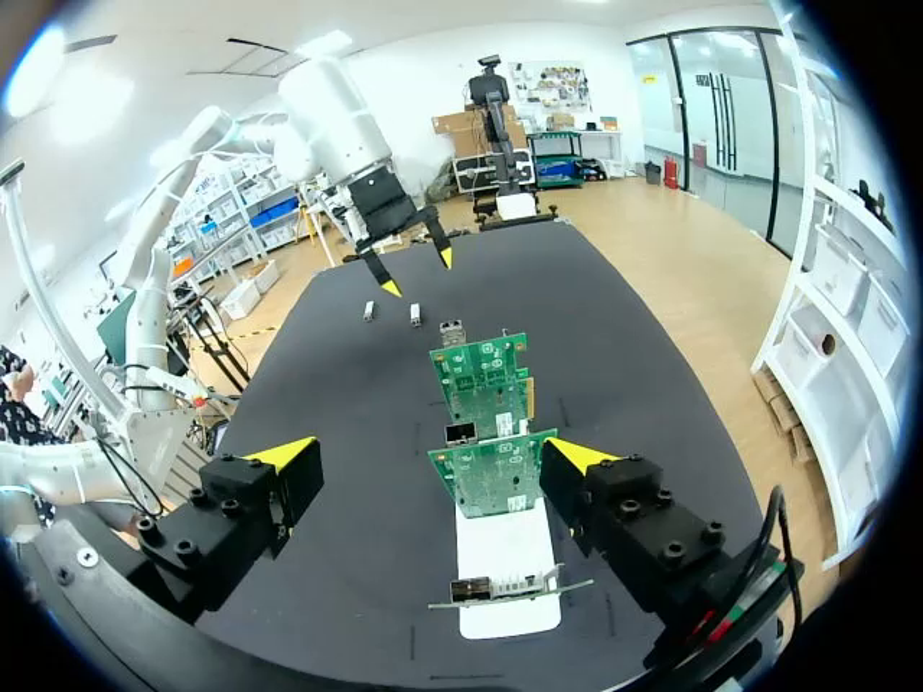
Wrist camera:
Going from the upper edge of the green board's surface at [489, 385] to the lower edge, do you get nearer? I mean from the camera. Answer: No
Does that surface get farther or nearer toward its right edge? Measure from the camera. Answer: Farther
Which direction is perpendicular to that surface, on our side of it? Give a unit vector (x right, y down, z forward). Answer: [0.08, 0.63, -0.77]
